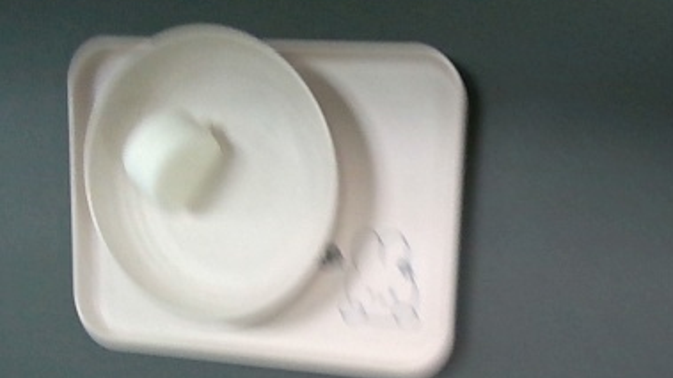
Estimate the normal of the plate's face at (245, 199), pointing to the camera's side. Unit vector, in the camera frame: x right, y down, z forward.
x=-0.46, y=-0.11, z=-0.88

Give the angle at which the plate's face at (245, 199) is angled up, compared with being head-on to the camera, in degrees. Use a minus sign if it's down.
6

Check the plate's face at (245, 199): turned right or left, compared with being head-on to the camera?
left

